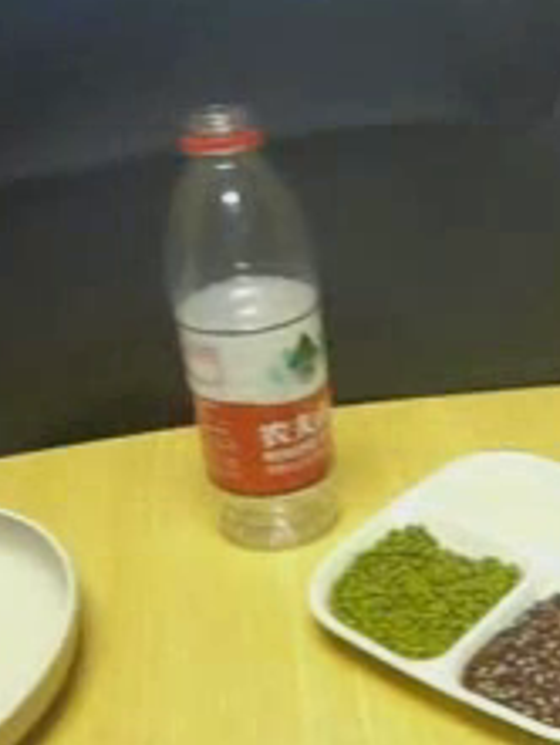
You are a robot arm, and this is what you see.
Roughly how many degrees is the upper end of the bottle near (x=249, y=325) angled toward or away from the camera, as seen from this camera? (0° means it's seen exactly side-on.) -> toward the camera by 15 degrees
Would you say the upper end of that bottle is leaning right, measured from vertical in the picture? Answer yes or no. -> no
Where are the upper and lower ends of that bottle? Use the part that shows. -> (x=216, y=105) and (x=280, y=547)
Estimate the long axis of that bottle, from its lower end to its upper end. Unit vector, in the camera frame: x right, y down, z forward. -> (-0.10, -0.95, -0.29)
